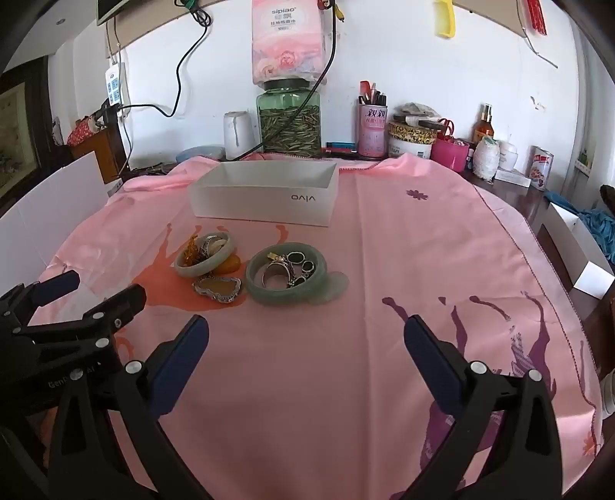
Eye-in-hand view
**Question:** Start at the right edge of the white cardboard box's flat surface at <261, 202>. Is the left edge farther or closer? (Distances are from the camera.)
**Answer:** farther

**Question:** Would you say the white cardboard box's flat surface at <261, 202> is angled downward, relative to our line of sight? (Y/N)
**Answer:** Y

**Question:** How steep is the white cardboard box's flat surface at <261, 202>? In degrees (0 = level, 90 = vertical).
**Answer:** 86°

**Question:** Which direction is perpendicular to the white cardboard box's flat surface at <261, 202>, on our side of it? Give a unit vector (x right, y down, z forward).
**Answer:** [-0.24, 0.57, -0.79]

